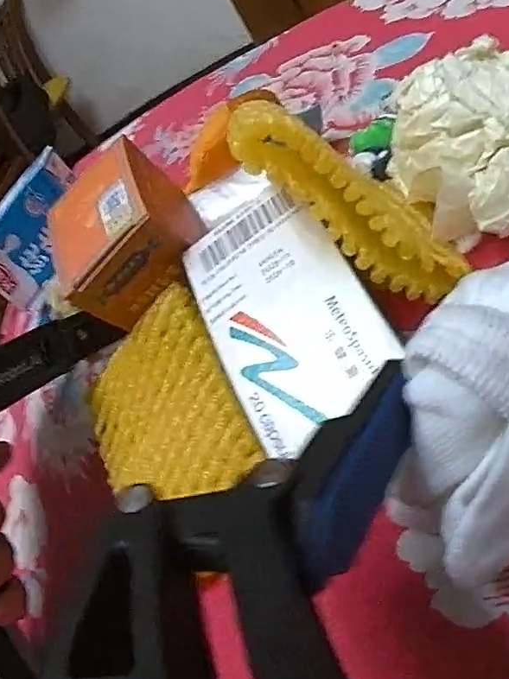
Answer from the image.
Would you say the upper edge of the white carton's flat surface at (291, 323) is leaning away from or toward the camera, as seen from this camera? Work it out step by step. Normal (right, down, forward): (-0.51, -0.28, -0.81)
Result: Away.
